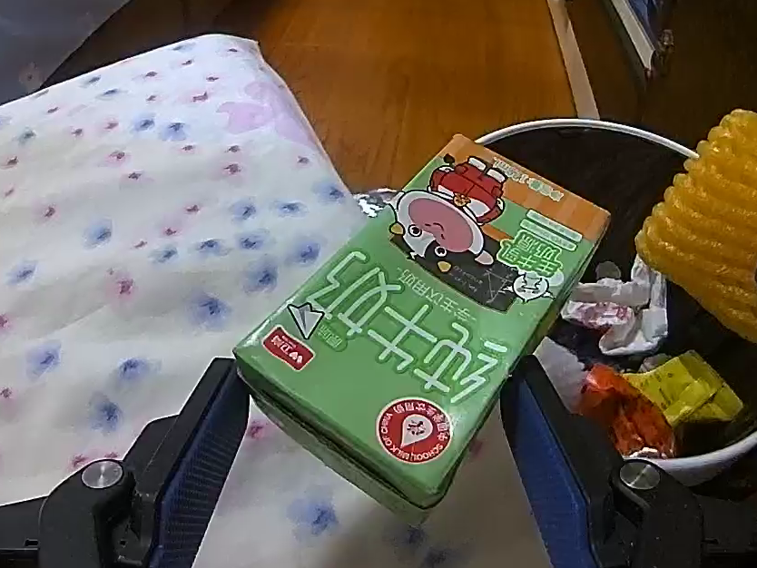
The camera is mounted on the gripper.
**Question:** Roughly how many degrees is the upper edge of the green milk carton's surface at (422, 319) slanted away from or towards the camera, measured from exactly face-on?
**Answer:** Away from the camera by 32°

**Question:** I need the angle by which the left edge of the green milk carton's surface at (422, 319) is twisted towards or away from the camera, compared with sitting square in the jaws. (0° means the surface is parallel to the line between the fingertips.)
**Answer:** Towards the camera by 1°

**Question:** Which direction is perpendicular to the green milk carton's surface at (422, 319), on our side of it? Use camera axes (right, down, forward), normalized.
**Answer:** x=0.05, y=-0.57, z=-0.82

